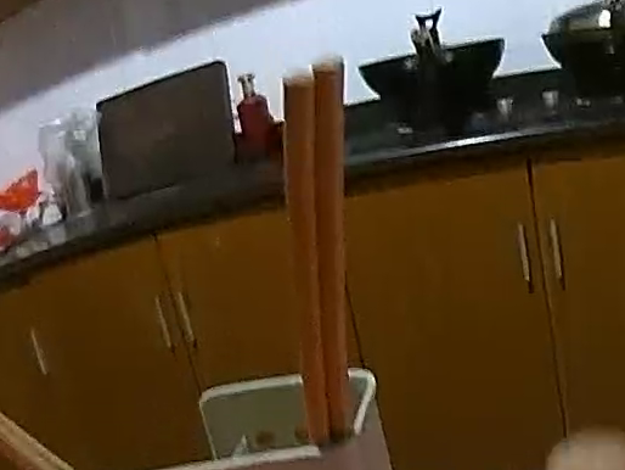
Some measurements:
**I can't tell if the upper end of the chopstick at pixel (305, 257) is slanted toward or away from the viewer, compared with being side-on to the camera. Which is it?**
Toward.

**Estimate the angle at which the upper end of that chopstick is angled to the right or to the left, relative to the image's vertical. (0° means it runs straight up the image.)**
Left by 3 degrees.

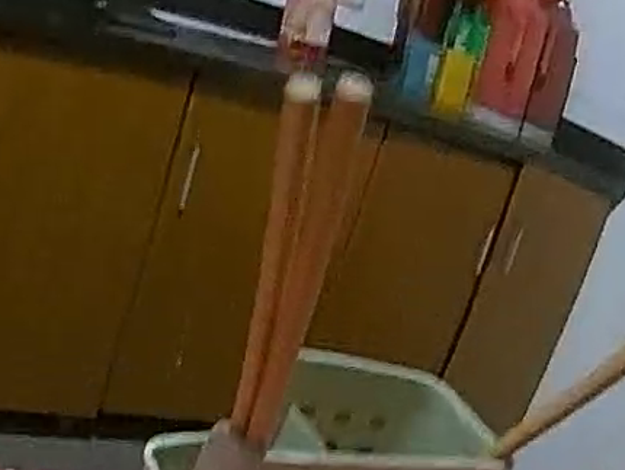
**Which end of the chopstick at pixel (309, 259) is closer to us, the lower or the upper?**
Upper.

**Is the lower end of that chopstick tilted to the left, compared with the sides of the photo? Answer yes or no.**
Yes.

